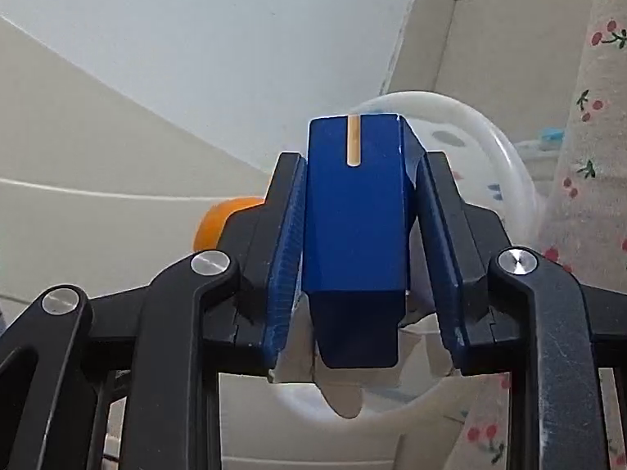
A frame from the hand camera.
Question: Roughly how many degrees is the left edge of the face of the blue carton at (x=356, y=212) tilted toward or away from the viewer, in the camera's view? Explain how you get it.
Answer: Normal (right, down, forward): (-0.13, -0.41, -0.90)
Result: Away from the viewer by 4 deg

